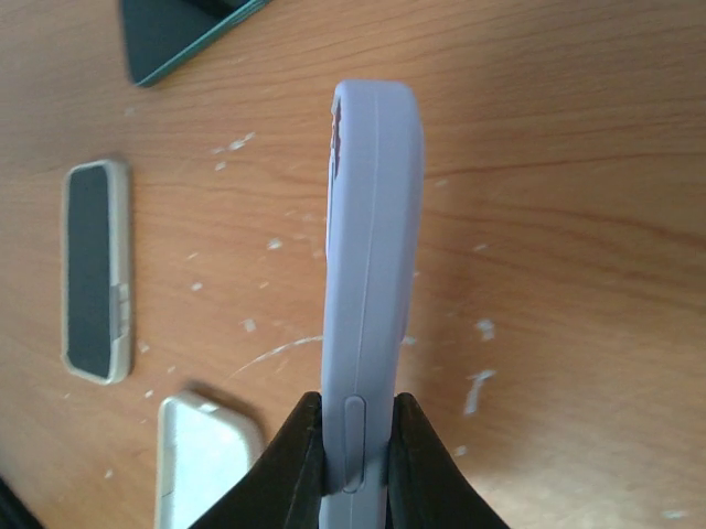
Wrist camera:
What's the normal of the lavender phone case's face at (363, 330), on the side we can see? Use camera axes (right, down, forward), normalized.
(0.08, 0.28, -0.96)

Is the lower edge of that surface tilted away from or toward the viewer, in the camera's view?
away

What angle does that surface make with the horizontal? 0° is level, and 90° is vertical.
41°

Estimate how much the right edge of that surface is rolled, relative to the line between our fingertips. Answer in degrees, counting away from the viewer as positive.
5

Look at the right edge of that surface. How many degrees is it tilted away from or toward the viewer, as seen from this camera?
6° away

